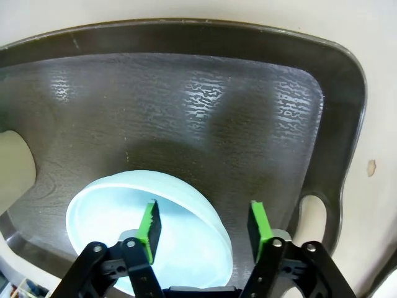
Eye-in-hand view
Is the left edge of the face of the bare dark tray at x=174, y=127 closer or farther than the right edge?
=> Farther
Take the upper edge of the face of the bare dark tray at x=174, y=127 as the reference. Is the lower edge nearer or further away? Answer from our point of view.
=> Further away
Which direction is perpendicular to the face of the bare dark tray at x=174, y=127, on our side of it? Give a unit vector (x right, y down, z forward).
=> (-0.14, 0.39, -0.91)
